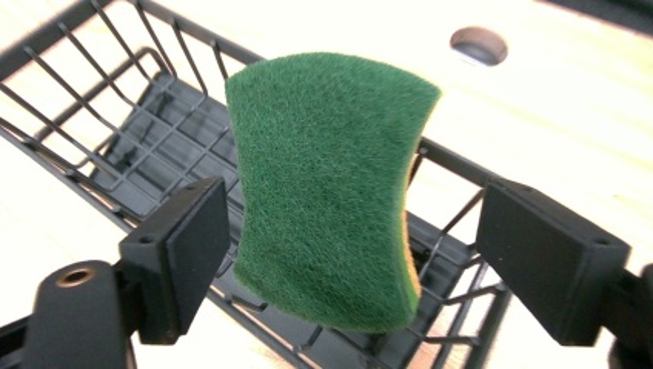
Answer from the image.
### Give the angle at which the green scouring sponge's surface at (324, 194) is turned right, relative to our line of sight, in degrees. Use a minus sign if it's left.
-20

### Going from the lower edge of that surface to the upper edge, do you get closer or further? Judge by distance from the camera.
Closer

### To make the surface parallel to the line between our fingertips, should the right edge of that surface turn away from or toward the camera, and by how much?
Turn it away from the camera by 19 degrees

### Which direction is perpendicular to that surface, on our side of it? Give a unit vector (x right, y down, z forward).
[-0.32, 0.20, -0.93]

